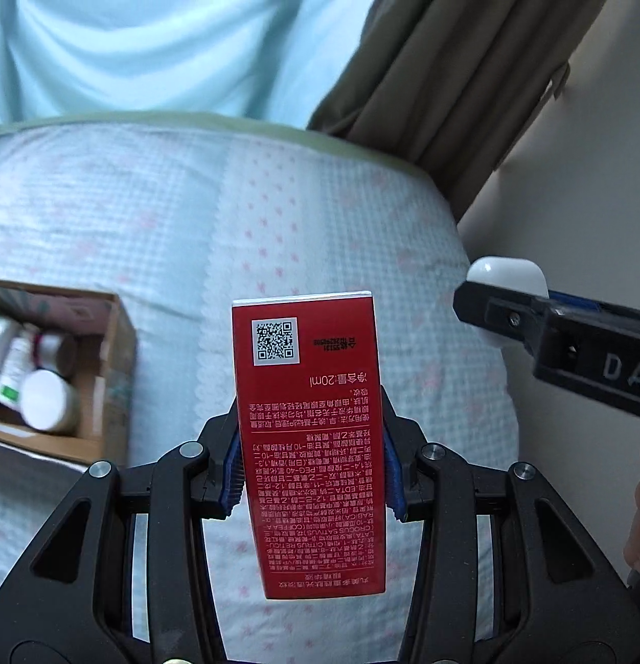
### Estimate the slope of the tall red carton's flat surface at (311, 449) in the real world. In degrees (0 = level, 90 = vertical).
24 deg

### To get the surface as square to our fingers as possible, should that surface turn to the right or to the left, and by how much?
turn it 1 deg left

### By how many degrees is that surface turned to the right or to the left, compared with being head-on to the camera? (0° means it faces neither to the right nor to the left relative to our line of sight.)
1 deg right

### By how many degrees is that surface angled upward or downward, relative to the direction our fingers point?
23 deg up

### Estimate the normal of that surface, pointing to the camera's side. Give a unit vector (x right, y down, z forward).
(0.05, -0.08, -1.00)

